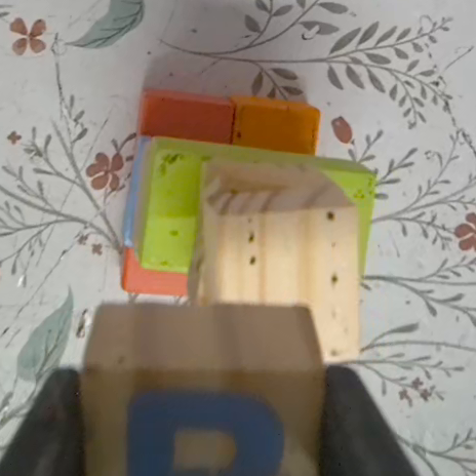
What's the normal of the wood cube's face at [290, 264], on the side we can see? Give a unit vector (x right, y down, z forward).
[0.19, 0.35, -0.92]
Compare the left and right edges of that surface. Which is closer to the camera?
The left edge
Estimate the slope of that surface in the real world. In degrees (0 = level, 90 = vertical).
2 deg
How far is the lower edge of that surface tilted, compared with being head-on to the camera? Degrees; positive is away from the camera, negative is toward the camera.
23
